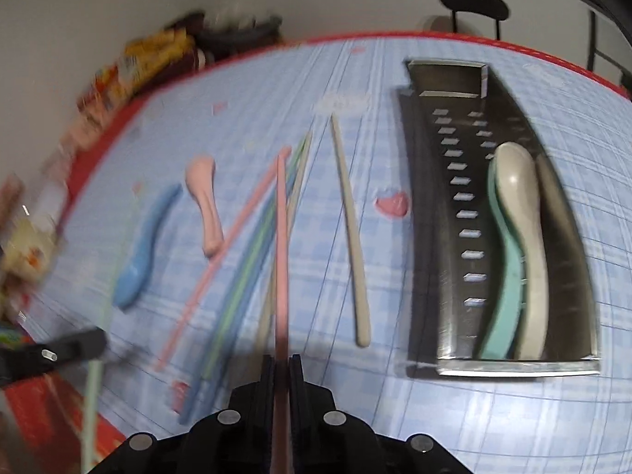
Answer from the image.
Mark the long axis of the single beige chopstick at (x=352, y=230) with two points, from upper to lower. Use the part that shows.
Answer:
(x=331, y=114) and (x=363, y=347)
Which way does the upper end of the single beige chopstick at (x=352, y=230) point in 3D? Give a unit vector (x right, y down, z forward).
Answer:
(-0.04, -0.82, 0.57)
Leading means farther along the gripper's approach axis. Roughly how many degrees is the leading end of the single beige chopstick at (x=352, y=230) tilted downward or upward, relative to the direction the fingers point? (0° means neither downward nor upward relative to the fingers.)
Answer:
up by 51°
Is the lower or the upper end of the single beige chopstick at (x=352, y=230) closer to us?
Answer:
lower
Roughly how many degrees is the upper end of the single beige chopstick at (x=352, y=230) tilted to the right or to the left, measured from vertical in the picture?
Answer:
left by 8°
